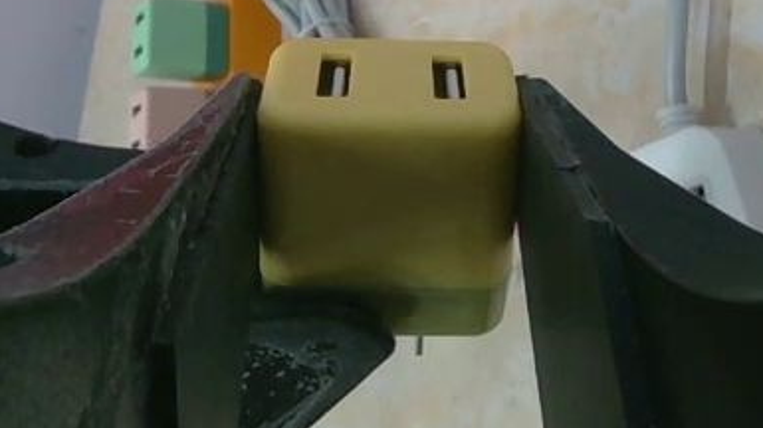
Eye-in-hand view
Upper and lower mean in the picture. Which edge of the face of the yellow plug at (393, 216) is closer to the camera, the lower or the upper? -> the upper edge
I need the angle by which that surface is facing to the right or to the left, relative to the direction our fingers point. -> to the right by 1 deg
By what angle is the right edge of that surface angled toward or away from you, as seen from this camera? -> toward me by 1 deg
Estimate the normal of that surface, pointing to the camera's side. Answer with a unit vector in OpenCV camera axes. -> (-0.02, 0.61, -0.79)
